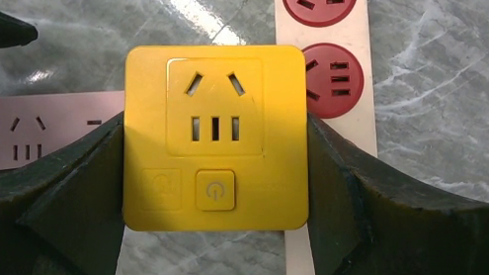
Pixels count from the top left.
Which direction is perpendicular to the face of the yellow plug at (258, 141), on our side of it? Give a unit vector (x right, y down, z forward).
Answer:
[0.05, 0.05, -1.00]
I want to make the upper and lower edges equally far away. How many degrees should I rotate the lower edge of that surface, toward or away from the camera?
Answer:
turn it toward the camera by 4 deg
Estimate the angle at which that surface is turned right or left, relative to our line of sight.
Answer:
right by 5 deg
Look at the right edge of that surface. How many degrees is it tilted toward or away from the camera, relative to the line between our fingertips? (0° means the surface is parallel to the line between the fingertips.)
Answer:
away by 2 deg
